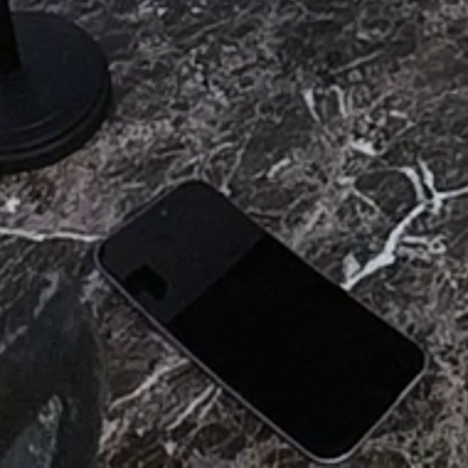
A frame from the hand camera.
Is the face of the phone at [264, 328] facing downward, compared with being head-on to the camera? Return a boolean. False
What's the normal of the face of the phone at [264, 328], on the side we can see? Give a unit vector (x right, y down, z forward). x=-0.03, y=-0.53, z=-0.85
